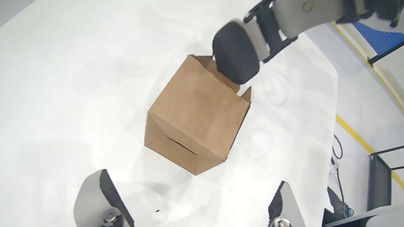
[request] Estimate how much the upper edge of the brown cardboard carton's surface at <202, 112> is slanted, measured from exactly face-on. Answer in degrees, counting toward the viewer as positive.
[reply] -32
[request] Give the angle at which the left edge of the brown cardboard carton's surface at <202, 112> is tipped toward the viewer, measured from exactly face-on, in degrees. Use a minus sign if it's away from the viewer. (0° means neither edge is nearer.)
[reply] 28
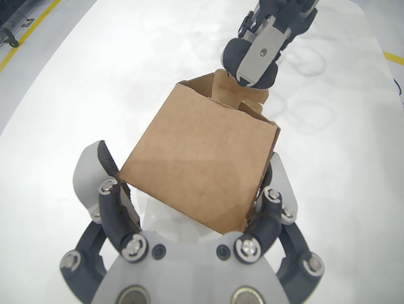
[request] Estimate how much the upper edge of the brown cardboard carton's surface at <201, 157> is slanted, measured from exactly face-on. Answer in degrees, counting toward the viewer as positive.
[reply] -18
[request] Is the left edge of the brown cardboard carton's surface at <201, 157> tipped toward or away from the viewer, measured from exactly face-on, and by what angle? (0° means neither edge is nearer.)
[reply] 4° toward
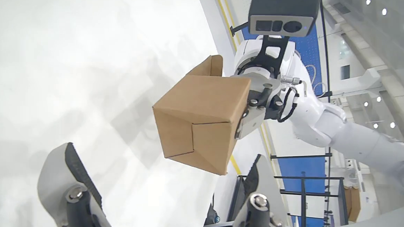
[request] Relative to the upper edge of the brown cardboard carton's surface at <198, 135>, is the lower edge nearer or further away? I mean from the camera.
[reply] further away
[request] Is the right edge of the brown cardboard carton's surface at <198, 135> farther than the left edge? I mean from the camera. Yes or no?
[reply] no
